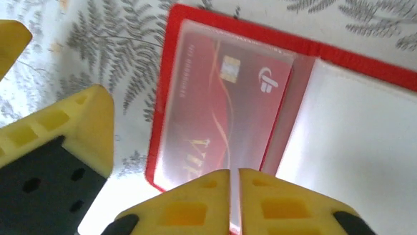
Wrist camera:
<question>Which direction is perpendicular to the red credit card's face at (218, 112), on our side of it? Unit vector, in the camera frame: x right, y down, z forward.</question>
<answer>[-0.56, 0.27, -0.78]</answer>
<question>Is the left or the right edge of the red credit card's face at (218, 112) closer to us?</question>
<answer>the right edge</answer>
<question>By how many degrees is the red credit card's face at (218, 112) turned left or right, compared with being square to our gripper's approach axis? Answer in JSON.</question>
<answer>{"direction": "left", "degrees": 31}</answer>
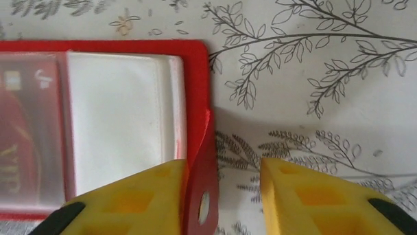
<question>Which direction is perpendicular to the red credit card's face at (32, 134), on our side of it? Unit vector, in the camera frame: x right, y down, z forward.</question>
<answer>[-0.13, 0.28, -0.95]</answer>
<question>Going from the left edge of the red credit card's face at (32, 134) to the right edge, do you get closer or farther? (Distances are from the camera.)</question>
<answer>closer</answer>
